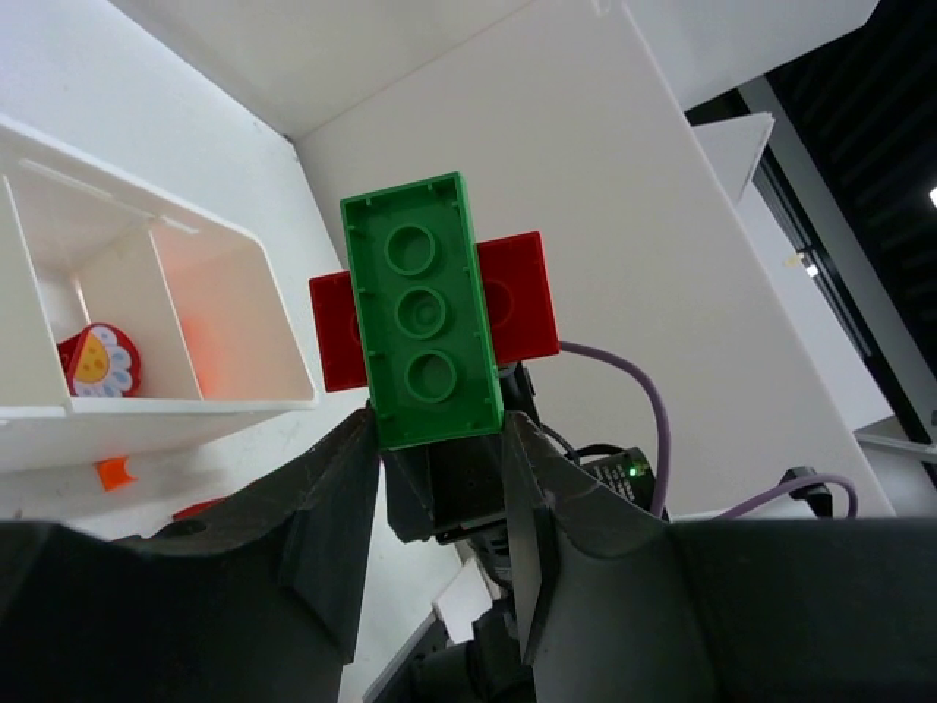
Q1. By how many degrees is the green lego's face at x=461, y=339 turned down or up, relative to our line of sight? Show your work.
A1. Normal (right, down, forward): x=-0.17, y=0.00, z=-0.98
Result: 1 degree up

